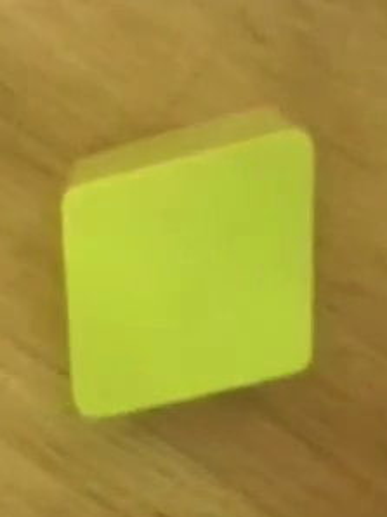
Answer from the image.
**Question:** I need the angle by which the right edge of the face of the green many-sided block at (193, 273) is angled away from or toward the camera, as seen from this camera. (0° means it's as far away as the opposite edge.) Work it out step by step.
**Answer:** Normal (right, down, forward): [0.00, 0.20, -0.98]
Result: 0 degrees.

